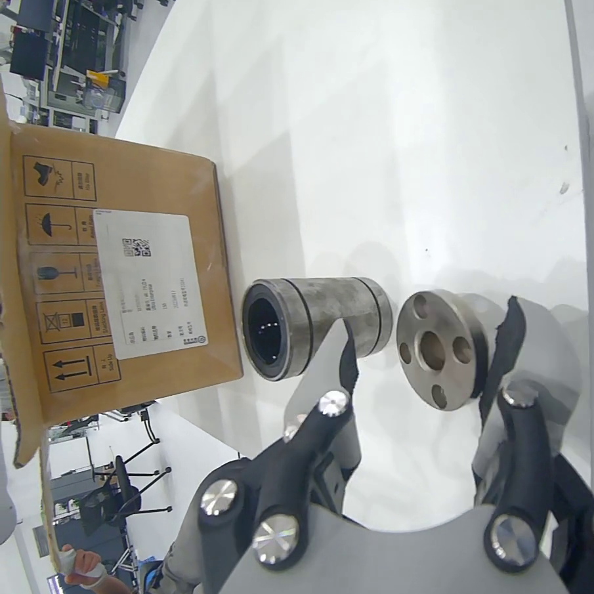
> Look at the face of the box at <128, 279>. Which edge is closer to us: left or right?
Left
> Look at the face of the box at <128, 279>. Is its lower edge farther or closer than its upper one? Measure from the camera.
Closer
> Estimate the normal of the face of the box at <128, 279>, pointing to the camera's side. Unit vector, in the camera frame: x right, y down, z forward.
x=0.53, y=-0.12, z=-0.84
